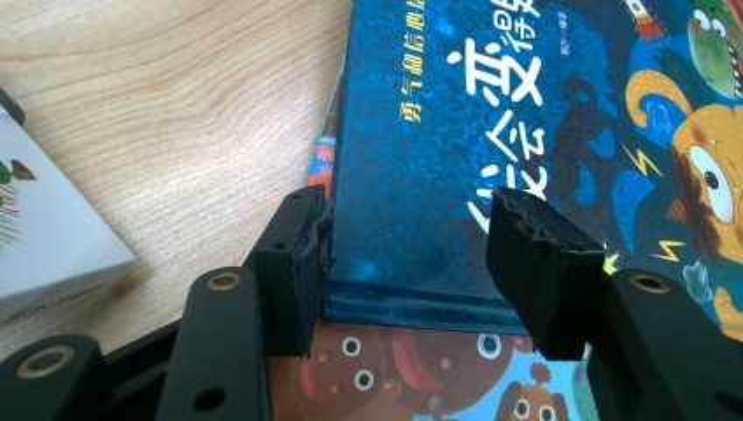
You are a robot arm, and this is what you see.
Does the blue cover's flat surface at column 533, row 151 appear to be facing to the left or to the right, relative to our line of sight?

To the right

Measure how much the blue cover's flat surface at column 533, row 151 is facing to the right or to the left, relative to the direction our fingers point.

21° to the right

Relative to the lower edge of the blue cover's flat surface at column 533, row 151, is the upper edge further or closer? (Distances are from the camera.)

Further

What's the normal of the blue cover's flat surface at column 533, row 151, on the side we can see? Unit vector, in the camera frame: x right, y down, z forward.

x=0.31, y=-0.25, z=-0.92

